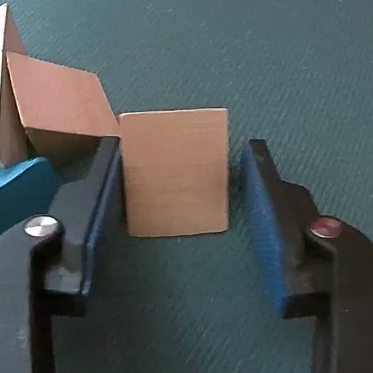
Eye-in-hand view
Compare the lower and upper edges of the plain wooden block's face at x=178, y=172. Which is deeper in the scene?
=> lower
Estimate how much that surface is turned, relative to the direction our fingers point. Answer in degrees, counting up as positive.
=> 18
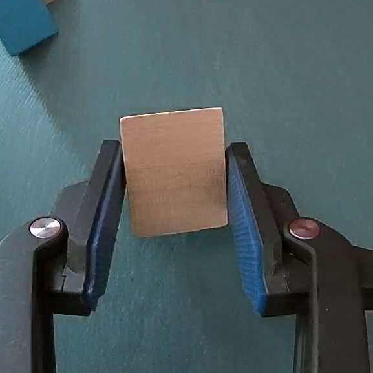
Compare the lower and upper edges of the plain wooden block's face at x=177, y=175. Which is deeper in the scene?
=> lower
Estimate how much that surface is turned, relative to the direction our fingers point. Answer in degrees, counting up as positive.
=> 12
